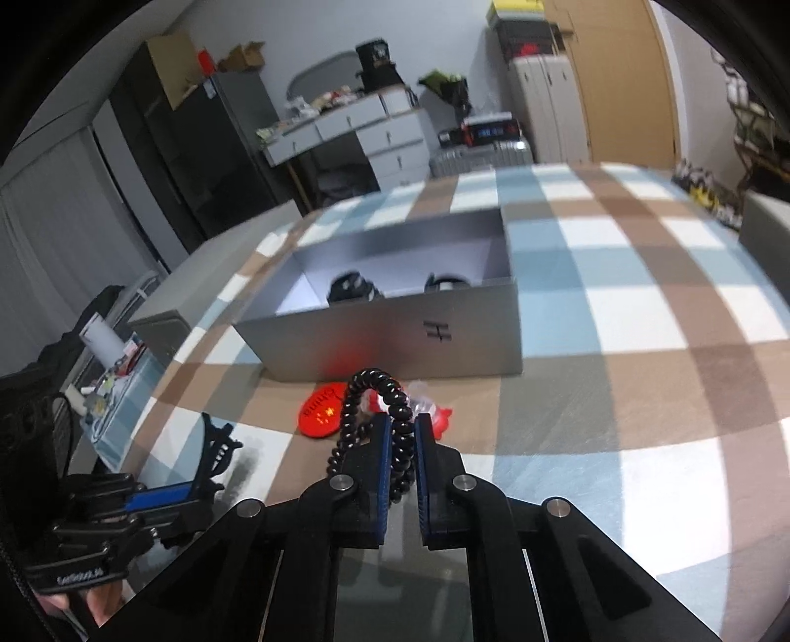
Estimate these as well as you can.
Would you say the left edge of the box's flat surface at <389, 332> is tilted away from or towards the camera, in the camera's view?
away

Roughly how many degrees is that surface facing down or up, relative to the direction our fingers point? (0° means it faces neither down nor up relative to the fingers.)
32 deg down

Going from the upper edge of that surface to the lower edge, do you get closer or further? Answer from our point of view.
further

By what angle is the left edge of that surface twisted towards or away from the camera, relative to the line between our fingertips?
13 deg away

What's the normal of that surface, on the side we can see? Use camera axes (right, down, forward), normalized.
x=-0.24, y=0.66, z=-0.71

